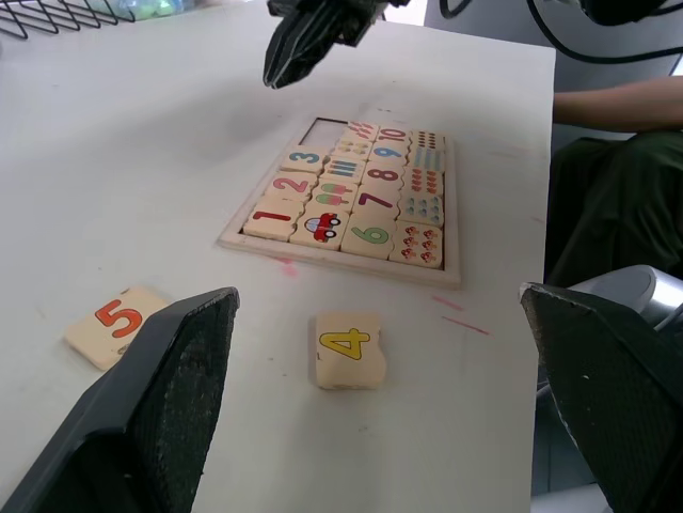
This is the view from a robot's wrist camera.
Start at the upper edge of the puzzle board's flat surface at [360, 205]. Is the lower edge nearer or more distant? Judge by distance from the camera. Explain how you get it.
Normal (right, down, forward): (0.10, -0.77, -0.63)
Result: Nearer
